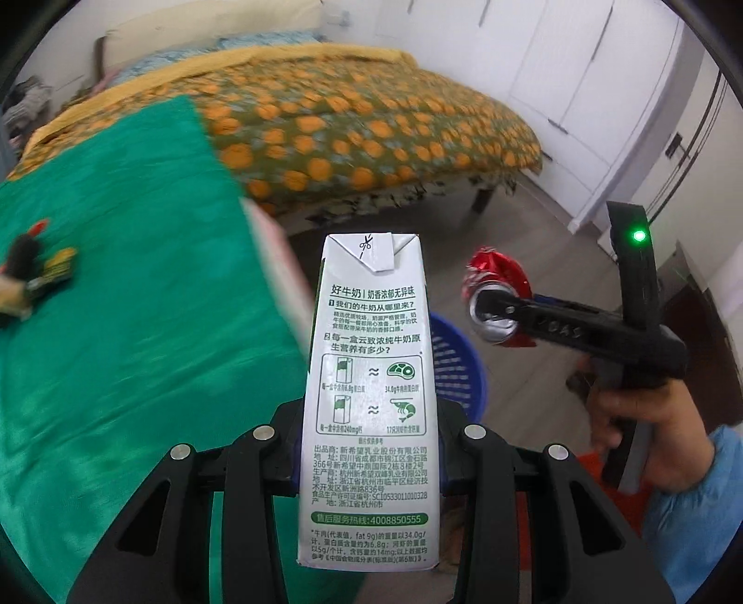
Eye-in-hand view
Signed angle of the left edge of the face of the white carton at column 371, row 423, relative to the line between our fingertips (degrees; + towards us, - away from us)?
-2
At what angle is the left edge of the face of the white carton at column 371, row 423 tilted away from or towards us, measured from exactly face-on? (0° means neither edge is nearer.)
1 degree away
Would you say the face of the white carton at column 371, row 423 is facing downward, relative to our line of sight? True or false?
false
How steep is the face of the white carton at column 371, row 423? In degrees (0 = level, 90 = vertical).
10 degrees
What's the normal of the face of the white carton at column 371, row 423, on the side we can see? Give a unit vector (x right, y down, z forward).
(-0.01, -0.56, -0.83)
